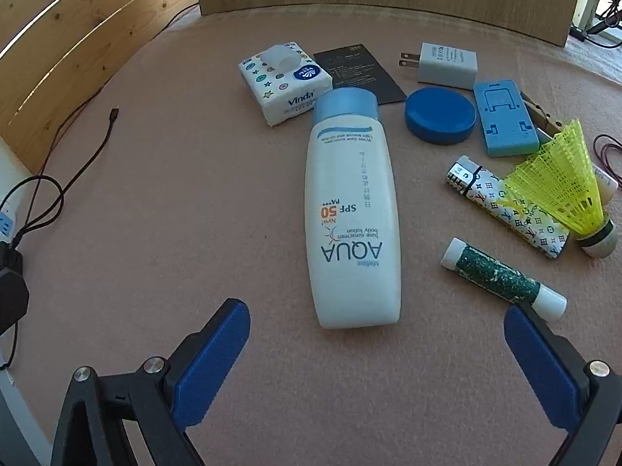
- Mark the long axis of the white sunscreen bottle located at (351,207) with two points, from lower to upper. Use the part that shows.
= (358,327) and (346,87)
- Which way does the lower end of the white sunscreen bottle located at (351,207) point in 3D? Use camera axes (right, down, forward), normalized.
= (0.00, 0.92, -0.39)
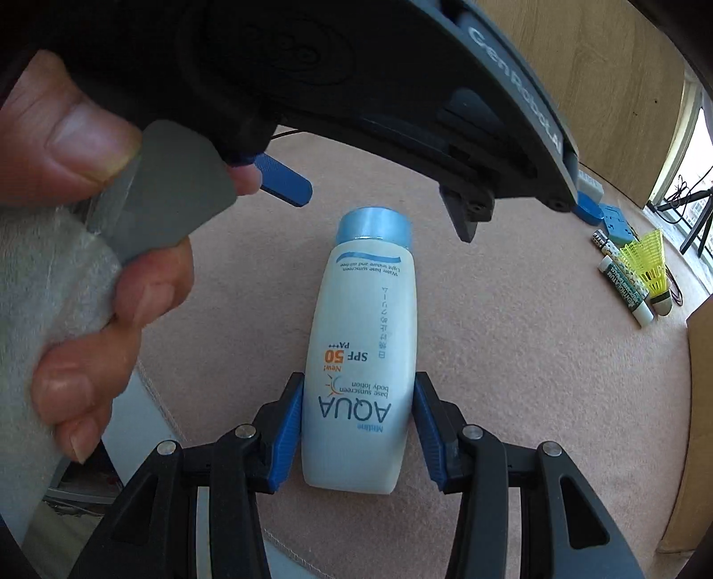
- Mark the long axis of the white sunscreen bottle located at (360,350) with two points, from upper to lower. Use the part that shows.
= (374,206) and (345,492)
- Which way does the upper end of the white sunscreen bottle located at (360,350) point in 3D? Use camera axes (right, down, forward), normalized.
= (0.10, -0.85, 0.52)
